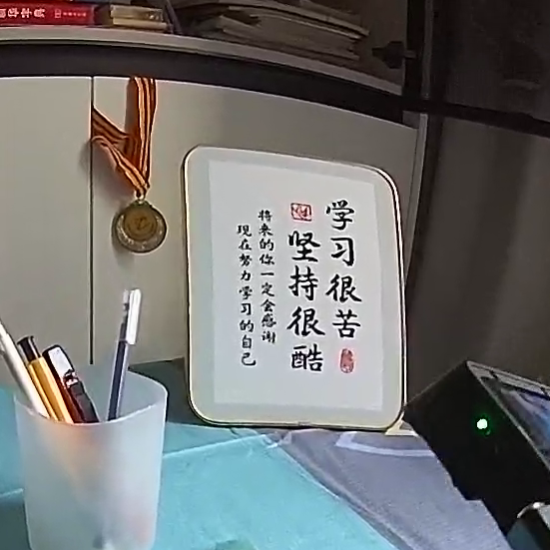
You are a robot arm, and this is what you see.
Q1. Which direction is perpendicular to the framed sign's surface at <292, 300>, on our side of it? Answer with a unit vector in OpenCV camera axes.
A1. x=0.31, y=-0.22, z=-0.93

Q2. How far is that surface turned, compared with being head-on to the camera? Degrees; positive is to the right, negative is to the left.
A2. 20

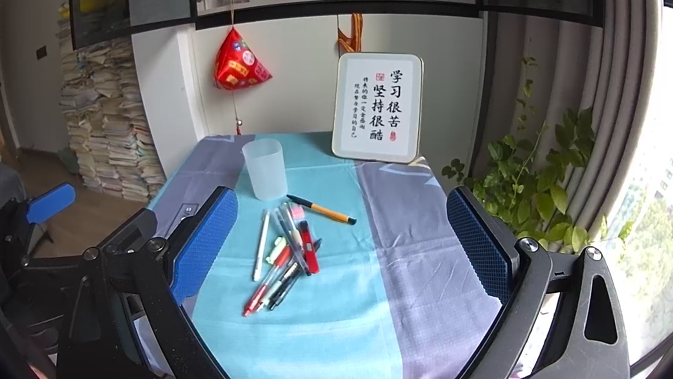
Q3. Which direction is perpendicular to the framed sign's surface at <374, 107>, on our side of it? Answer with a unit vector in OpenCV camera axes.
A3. x=-0.27, y=0.21, z=-0.94

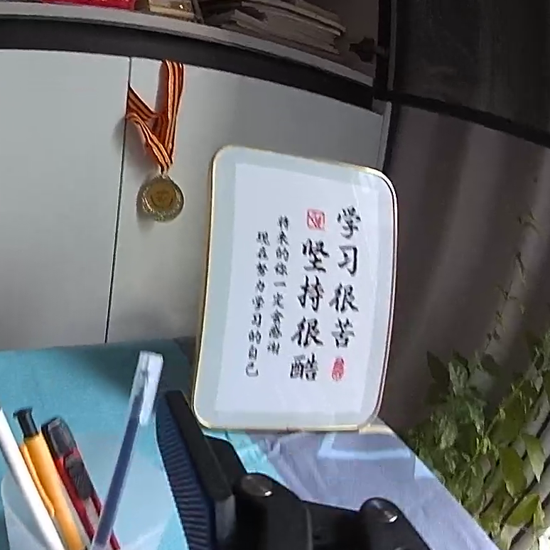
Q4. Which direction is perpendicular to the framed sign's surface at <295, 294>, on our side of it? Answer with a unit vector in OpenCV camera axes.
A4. x=0.38, y=-0.03, z=-0.92

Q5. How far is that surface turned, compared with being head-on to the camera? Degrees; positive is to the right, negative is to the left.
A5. 25

